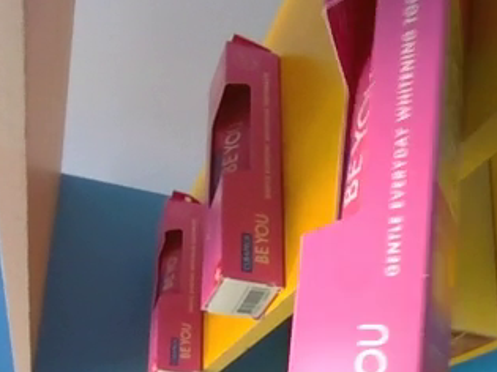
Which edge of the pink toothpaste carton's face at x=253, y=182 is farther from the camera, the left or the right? Right.
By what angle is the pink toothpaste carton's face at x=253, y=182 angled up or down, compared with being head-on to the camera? Up by 40°.
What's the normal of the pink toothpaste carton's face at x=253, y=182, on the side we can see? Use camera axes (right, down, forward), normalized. (0.24, -0.61, -0.75)
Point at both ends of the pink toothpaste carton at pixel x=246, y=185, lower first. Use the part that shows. x=246, y=317 and x=246, y=37
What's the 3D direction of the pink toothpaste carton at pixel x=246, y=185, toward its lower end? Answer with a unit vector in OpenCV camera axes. (0.00, 0.75, -0.66)
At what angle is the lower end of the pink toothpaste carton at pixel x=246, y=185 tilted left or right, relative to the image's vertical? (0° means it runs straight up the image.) 0°.
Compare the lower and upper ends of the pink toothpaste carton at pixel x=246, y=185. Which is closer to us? Lower.
